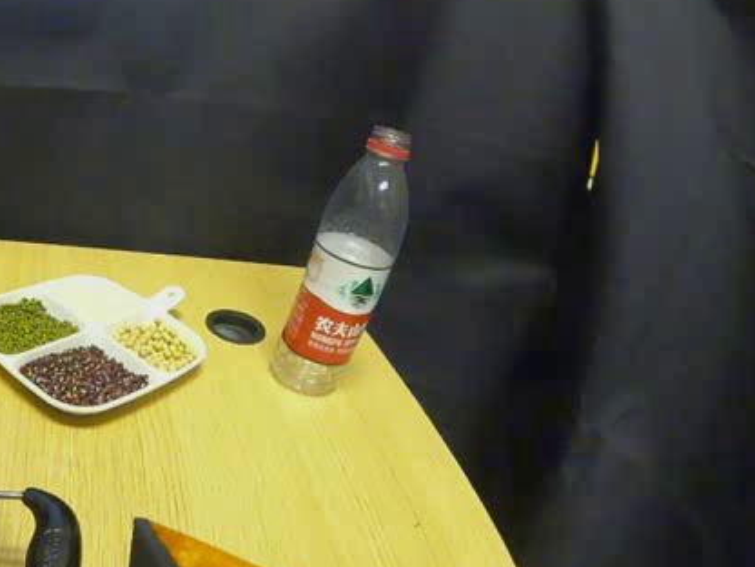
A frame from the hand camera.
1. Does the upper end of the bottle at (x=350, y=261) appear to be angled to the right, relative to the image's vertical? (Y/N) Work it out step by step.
Ends: upper (x=389, y=127); lower (x=297, y=390)
Result: Y
